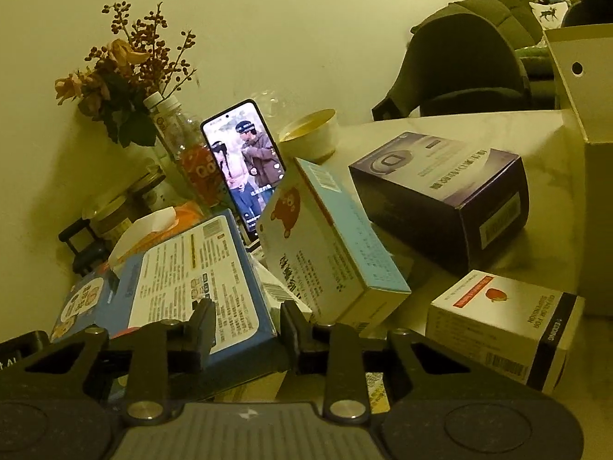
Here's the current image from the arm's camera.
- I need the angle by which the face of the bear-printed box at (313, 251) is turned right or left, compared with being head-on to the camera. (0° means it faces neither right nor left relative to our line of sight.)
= Left by 52 degrees
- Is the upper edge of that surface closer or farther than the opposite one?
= Farther
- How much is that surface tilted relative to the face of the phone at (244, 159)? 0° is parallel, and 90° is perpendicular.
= 57 degrees
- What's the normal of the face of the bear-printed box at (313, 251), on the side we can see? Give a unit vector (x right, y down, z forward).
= (-0.78, -0.24, -0.58)
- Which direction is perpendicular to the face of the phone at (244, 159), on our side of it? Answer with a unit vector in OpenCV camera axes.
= (-0.01, 0.14, -0.99)
